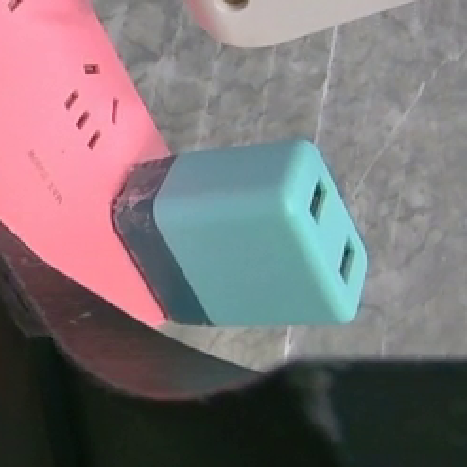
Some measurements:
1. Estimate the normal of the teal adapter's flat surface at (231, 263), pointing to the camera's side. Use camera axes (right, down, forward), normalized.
[-0.26, 0.63, -0.73]
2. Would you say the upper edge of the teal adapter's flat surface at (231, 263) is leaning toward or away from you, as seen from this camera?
Toward
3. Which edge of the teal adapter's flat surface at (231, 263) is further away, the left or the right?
Left
